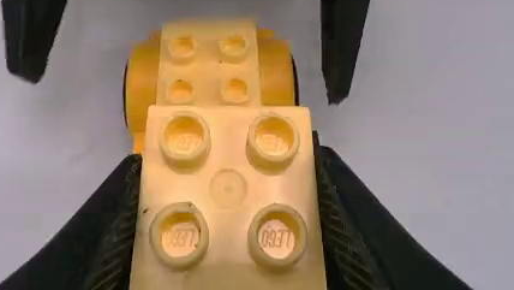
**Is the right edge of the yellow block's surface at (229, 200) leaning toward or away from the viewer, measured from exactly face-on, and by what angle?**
0°.

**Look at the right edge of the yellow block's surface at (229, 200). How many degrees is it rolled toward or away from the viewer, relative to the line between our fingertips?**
0°.

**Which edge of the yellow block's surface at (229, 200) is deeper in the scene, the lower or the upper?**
Upper.

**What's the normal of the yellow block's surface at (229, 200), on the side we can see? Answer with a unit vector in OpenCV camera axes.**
x=0.05, y=-0.32, z=-0.94

